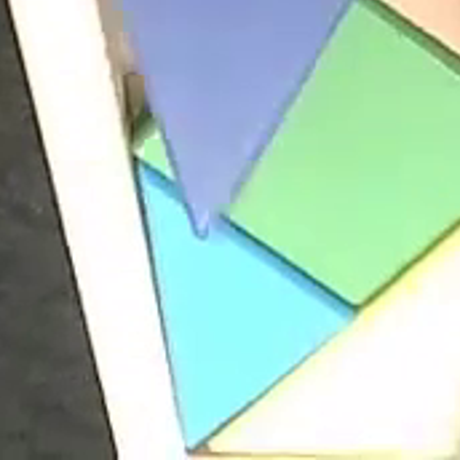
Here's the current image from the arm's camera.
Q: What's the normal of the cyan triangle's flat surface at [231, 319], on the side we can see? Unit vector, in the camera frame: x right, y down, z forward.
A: x=-0.04, y=0.68, z=-0.73
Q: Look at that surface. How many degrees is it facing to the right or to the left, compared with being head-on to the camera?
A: 4 degrees to the left
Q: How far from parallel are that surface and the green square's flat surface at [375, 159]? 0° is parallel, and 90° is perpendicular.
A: 2 degrees
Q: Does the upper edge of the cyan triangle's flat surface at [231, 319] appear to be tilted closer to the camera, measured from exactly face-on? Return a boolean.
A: True
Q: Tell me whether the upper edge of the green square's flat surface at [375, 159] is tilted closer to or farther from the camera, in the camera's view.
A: Closer to the camera
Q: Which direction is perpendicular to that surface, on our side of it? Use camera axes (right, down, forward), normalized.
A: x=-0.02, y=0.67, z=-0.74
